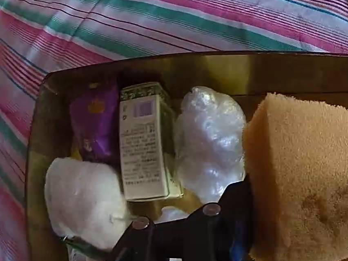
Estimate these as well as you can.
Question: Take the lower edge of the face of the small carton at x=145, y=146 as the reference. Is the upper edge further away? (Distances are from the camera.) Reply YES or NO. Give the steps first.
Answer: Normal (right, down, forward): x=-0.33, y=-0.21, z=-0.92
Result: YES

